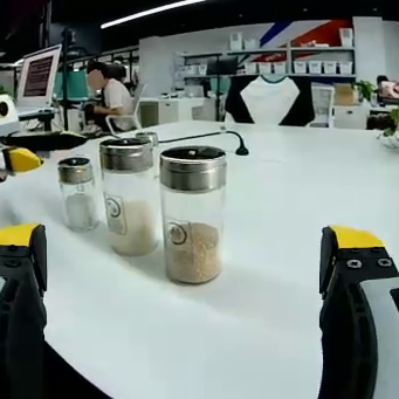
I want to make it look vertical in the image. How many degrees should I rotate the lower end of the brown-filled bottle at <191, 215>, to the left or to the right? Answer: 0°
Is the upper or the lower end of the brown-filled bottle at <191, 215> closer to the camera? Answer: the upper end
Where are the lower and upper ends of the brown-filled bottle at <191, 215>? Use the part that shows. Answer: <191, 283> and <191, 145>
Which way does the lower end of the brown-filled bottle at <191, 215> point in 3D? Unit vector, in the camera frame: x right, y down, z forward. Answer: [0.00, 0.90, 0.43]
